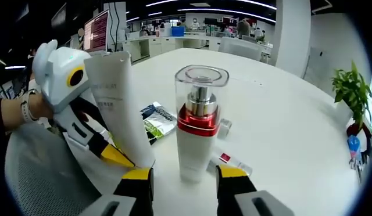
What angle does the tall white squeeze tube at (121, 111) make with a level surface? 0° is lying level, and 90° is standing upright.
83 deg
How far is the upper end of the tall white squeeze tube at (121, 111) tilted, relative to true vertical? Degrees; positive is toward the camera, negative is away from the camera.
-6
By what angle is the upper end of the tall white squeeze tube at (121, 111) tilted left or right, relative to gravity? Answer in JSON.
{"direction": "right", "degrees": 2}
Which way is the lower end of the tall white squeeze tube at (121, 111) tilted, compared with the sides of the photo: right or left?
Right
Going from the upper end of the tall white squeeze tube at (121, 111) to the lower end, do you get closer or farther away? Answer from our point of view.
Farther away
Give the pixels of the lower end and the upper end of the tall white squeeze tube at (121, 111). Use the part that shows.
(147, 168) and (106, 52)
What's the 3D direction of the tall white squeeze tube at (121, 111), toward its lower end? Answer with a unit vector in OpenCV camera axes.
[0.04, 0.85, 0.52]
